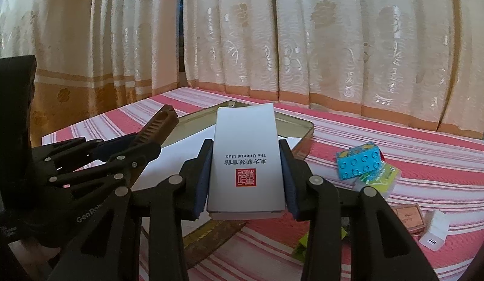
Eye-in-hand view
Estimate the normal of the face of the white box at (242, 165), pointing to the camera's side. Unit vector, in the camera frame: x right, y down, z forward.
x=-0.12, y=-0.51, z=-0.85
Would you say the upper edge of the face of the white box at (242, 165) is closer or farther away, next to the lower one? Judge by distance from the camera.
farther away
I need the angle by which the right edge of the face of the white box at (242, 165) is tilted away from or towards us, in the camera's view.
towards by 7°
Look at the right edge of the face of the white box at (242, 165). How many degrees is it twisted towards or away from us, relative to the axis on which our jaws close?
towards by 6°
